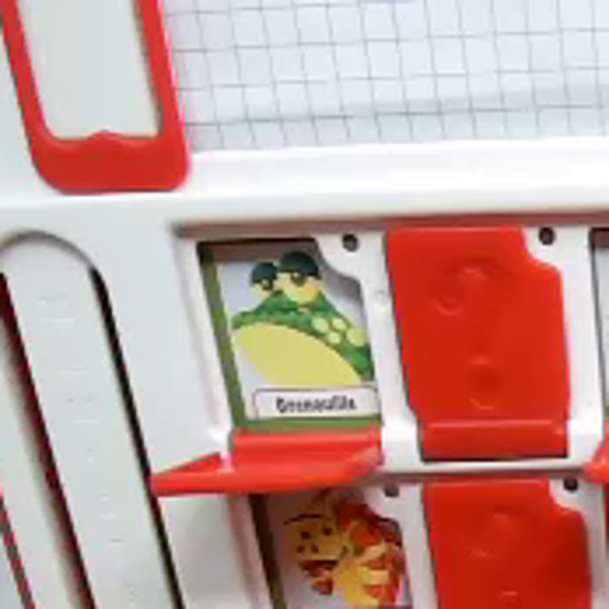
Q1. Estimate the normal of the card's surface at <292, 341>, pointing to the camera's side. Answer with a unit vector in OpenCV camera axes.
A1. x=-0.32, y=0.08, z=-0.94

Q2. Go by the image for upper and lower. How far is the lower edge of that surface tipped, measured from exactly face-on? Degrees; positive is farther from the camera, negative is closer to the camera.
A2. 6

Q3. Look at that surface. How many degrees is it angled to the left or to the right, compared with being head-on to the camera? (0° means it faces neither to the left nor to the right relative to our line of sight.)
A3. Left by 19 degrees.

